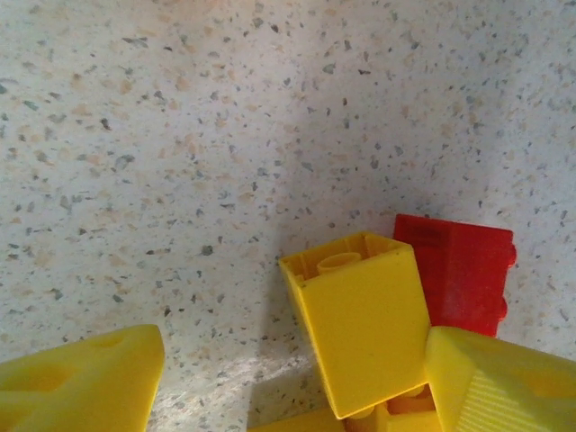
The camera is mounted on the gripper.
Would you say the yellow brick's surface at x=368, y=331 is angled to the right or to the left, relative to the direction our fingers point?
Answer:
Right
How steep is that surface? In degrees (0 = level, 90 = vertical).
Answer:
3 degrees
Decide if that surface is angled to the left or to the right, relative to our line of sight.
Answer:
Right
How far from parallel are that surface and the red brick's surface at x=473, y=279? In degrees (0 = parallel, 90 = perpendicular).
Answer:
3 degrees
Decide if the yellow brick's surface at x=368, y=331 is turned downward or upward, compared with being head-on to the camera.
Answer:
Down
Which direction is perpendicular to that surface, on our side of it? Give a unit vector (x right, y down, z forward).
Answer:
(0.13, 0.07, -0.99)
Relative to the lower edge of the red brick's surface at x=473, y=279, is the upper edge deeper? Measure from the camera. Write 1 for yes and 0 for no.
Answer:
0
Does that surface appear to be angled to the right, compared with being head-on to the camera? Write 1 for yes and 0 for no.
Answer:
1
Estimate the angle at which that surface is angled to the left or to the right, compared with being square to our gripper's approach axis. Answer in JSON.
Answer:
{"direction": "right", "degrees": 12}
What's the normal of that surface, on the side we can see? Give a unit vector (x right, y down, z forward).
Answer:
(0.17, 0.08, -0.98)
